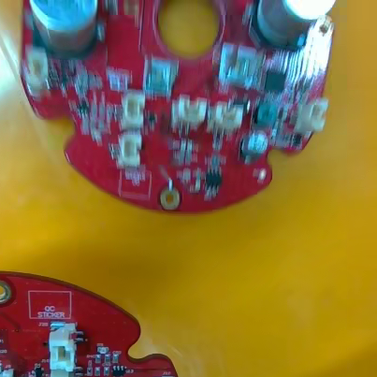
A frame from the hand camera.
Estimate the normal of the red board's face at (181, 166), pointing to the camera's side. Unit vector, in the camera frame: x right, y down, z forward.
[0.27, -0.04, -0.96]

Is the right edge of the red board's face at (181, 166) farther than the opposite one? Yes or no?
Yes

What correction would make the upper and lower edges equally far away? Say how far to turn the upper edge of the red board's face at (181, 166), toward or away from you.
Turn it 6° toward me

